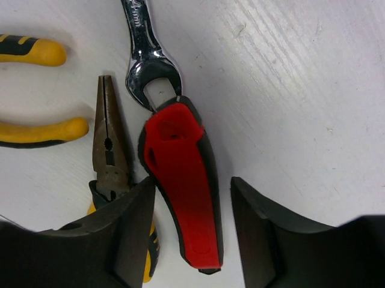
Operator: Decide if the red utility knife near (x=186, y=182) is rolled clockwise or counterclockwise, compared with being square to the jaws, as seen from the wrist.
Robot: counterclockwise
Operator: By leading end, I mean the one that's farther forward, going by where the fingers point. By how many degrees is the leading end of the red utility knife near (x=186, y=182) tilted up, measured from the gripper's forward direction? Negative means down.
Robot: 75
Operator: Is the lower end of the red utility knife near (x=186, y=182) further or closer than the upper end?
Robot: further
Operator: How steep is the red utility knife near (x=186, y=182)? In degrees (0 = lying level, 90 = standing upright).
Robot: 3 degrees
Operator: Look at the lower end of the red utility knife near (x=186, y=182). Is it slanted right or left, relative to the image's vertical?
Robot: right
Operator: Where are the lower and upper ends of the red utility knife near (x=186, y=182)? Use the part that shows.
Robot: (x=212, y=273) and (x=162, y=100)
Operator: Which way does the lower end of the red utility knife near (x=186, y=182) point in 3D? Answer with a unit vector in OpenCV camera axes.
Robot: (0.20, 0.83, 0.52)
